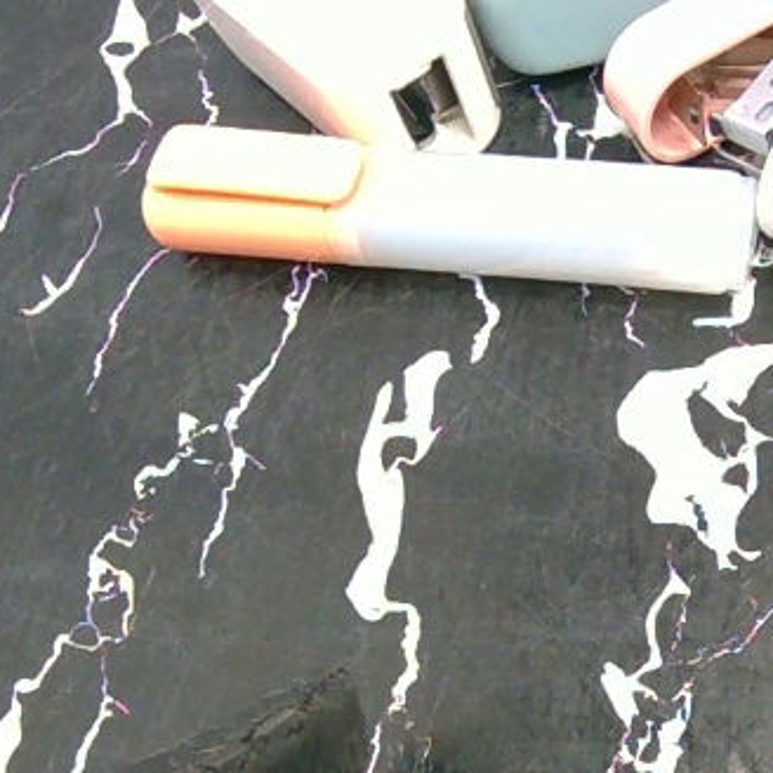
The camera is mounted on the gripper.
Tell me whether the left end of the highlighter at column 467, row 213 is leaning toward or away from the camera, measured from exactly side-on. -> Away
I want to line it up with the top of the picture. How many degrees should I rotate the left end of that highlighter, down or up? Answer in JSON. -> {"turn": "down", "degrees": 6}
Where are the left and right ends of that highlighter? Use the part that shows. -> column 141, row 178 and column 757, row 245
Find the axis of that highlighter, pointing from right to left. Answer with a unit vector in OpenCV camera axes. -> (-0.92, -0.10, 0.38)
